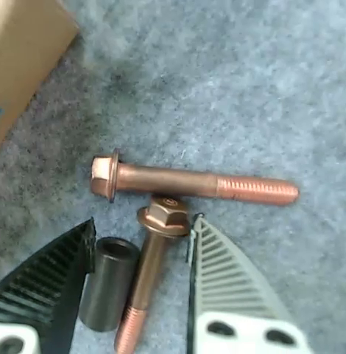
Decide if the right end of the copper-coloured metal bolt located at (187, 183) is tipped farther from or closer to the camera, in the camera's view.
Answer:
farther from the camera
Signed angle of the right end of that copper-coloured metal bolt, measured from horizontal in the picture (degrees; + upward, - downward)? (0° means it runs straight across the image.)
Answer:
-6
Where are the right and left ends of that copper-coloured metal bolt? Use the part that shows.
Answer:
(298, 195) and (91, 173)
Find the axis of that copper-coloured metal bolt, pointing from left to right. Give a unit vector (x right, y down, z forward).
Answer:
[0.99, 0.10, 0.11]
